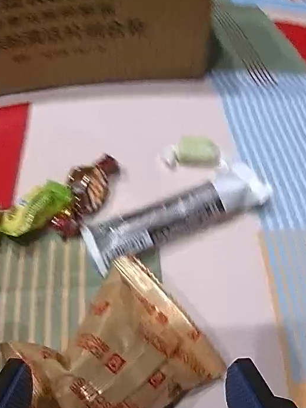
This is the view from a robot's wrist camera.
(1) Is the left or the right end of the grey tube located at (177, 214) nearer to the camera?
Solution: left
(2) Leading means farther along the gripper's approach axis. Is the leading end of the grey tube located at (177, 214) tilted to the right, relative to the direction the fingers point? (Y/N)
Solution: Y
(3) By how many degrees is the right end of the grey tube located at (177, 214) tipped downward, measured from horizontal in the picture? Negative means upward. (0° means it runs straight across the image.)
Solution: -23
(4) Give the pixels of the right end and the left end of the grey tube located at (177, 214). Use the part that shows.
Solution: (267, 176) and (87, 254)
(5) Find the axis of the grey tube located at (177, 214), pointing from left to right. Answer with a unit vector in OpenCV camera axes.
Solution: (0.89, -0.37, 0.28)
